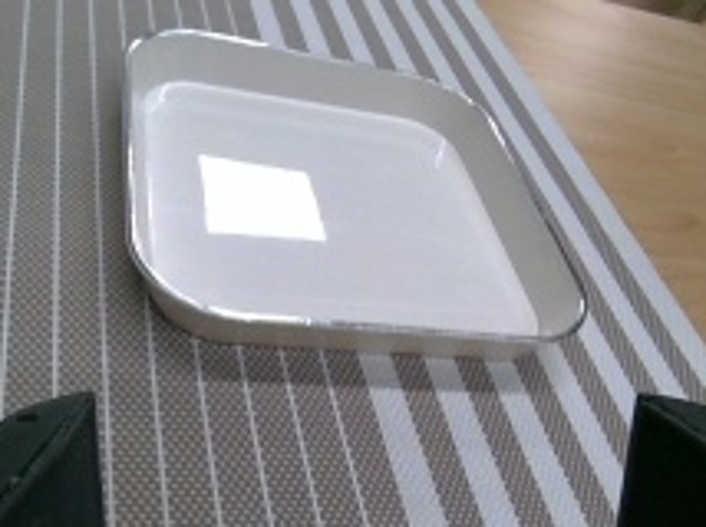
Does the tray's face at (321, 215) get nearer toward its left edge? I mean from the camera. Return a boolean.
true
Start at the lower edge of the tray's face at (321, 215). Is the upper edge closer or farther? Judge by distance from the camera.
farther
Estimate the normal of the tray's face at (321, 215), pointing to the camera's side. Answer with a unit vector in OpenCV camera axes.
(0.32, -0.72, -0.62)
